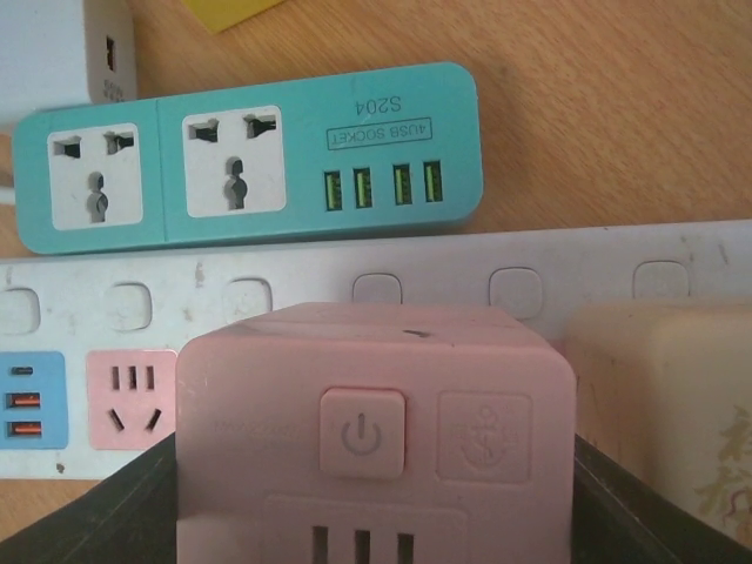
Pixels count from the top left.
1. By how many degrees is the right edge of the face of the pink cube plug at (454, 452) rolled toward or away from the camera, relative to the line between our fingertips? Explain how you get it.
Normal (right, down, forward): (-0.11, 0.03, -0.99)
Line between the fingertips: (1.00, 0.00, 0.00)
Result: Toward the camera by 6 degrees
